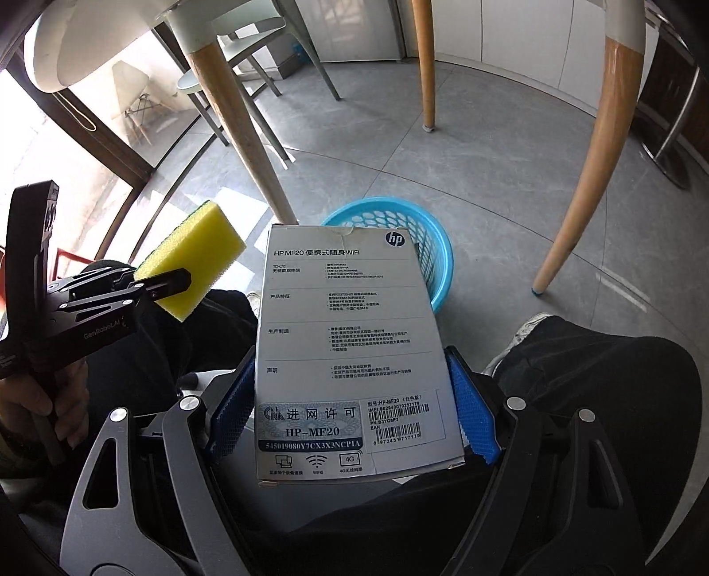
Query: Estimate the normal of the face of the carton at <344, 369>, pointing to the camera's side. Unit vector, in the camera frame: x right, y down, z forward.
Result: [0.12, -0.51, -0.85]
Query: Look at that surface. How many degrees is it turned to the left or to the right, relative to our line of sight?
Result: Right by 5 degrees
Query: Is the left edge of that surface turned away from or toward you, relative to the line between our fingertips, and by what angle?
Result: Toward by 6 degrees
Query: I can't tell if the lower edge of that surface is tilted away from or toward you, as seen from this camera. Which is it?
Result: Toward
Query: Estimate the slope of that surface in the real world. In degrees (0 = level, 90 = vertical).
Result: 24 degrees
